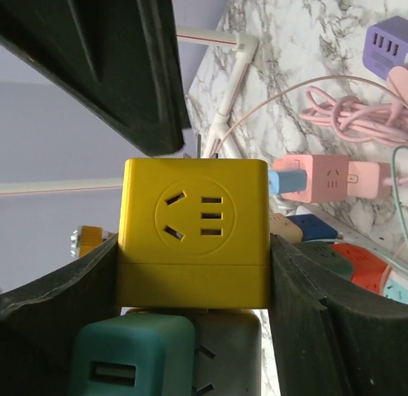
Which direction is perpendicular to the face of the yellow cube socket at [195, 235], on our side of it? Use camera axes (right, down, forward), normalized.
x=-0.03, y=-0.27, z=-0.96
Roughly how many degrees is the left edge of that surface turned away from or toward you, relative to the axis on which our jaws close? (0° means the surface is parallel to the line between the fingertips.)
0°
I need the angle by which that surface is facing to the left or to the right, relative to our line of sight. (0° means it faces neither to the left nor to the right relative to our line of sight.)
to the left by 4°
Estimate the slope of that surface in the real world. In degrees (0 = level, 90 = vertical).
67°
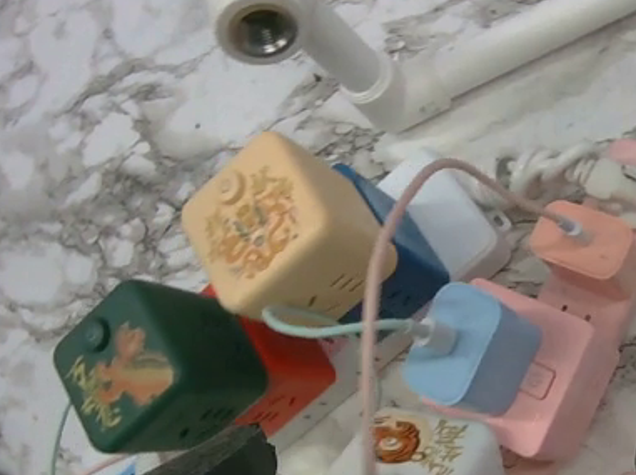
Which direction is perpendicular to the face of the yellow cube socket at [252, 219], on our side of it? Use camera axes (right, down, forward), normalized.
x=-0.55, y=-0.29, z=-0.78
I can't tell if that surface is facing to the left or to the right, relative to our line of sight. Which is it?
to the left
